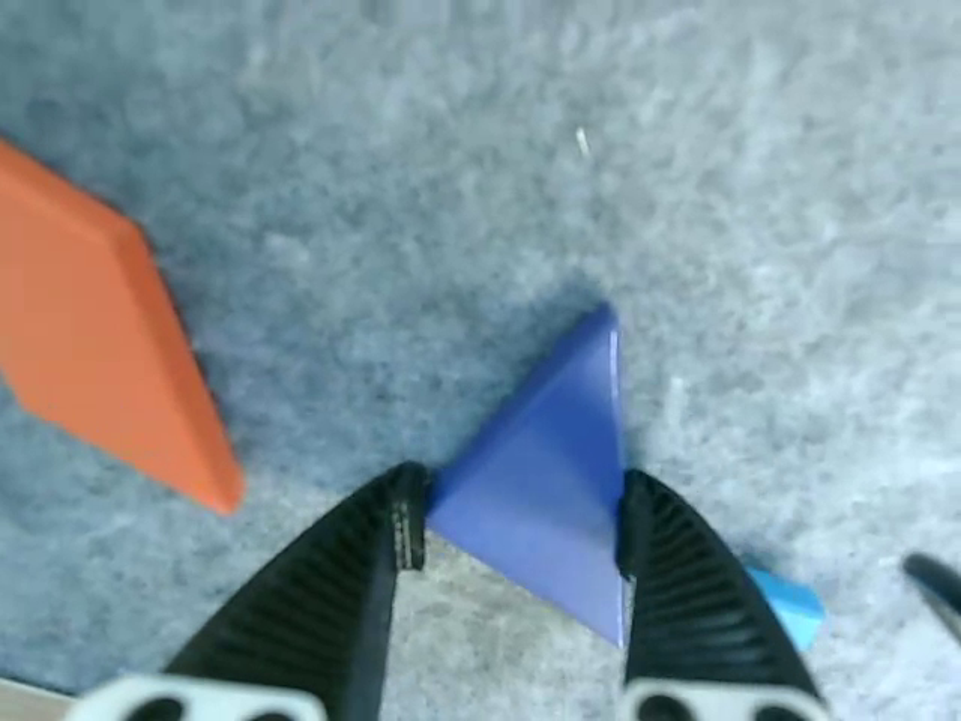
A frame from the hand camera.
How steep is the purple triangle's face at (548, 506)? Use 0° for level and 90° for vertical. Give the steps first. Normal (right, down, forward): x=-0.08, y=0.45, z=-0.89
Up: x=-0.04, y=0.42, z=-0.90
Result: 3°
